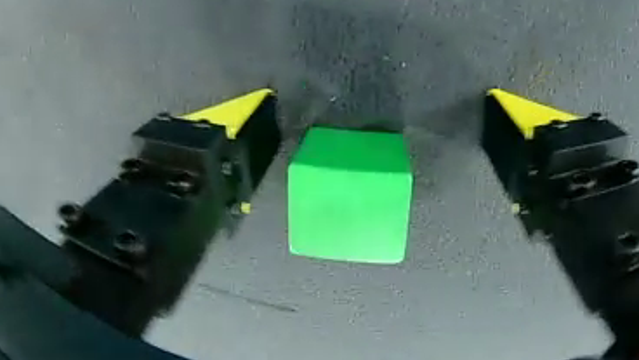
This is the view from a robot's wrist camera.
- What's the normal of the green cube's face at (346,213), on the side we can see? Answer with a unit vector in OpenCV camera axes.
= x=-0.15, y=0.41, z=-0.90
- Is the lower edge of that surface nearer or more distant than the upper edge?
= More distant
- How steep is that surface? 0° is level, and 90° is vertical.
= 3°
